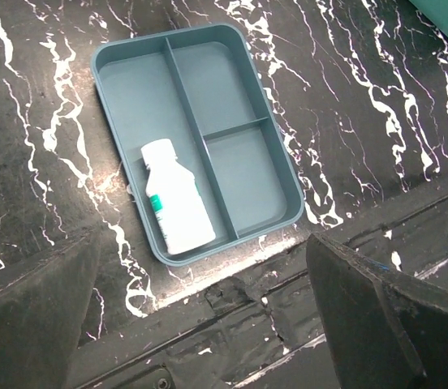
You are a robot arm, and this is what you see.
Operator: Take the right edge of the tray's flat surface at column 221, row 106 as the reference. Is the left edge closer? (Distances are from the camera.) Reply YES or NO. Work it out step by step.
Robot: Normal (right, down, forward): [0.29, -0.15, -0.94]
Result: YES
